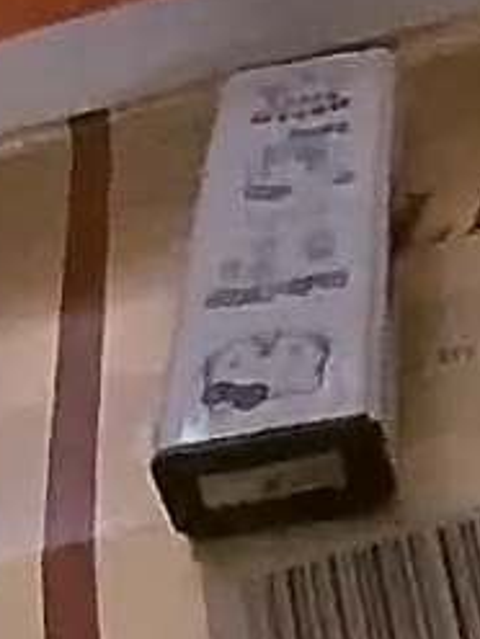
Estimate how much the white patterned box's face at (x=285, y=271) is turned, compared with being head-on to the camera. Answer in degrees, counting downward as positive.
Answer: -54
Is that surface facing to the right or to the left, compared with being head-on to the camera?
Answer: Left.
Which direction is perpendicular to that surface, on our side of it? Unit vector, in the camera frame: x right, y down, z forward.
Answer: (-0.22, -0.77, -0.60)
